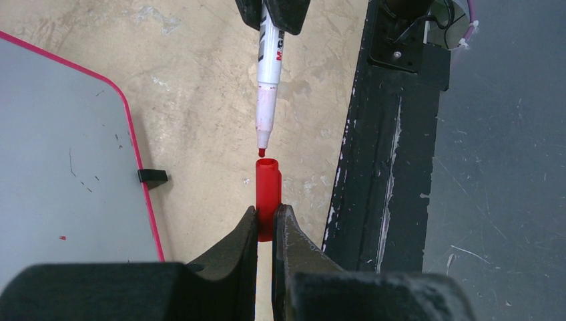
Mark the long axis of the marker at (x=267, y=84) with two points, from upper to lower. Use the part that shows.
(x=273, y=3) and (x=262, y=156)

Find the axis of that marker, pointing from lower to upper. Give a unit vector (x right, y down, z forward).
(0.10, -0.93, -0.36)

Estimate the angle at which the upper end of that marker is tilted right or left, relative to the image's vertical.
4° right

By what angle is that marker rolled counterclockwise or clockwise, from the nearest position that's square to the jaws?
6° clockwise

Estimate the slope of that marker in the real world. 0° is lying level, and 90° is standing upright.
37°

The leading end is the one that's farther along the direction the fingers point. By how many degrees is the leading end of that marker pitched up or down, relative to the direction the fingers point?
64° up

